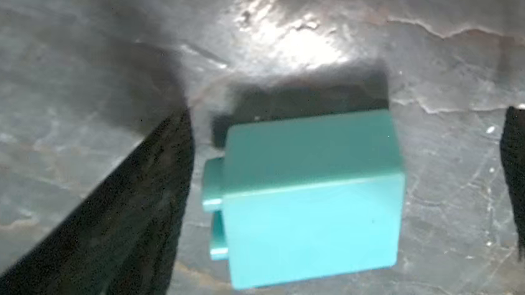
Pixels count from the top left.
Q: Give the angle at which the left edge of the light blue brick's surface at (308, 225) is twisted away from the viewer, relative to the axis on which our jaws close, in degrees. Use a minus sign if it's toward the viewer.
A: -8
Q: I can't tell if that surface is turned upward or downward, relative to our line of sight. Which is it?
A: Down.
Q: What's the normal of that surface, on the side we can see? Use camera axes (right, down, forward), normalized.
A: (-0.01, 0.78, -0.62)
